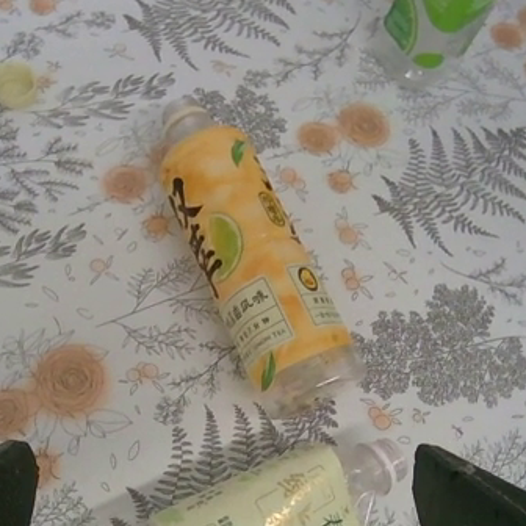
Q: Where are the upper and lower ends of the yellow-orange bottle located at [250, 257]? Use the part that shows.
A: [176, 101] and [319, 402]
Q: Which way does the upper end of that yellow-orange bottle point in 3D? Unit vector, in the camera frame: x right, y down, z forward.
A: (-0.41, -0.84, 0.35)
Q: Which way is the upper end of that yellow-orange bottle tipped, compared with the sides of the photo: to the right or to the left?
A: To the left
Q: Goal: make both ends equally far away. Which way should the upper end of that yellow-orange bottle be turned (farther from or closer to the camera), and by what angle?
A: Turn it 23° closer to the camera
